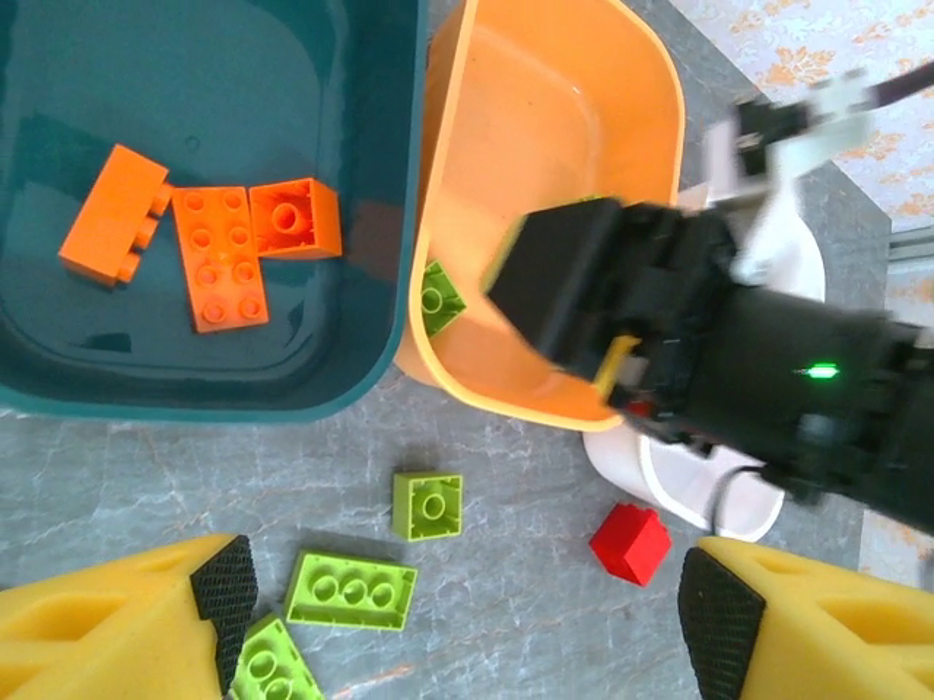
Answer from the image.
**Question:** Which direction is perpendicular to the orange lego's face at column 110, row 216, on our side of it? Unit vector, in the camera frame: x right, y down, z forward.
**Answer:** [0.56, -0.02, -0.83]

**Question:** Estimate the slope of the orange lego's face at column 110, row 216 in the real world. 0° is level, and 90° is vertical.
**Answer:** 1°

